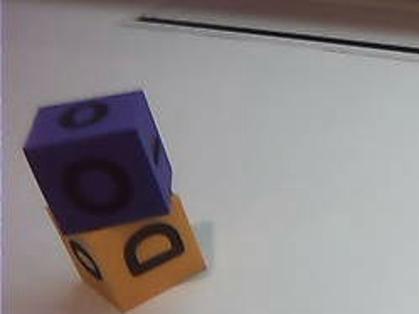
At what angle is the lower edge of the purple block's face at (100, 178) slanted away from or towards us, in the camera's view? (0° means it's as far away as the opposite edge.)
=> away by 28 degrees
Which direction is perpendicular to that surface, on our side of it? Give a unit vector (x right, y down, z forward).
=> [0.03, 0.44, -0.90]
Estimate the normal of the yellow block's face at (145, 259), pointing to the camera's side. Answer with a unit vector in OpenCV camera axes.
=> [0.46, 0.26, -0.85]
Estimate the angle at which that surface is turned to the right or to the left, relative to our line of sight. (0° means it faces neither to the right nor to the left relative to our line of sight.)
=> right by 26 degrees
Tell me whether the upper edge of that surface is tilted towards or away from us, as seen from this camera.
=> towards
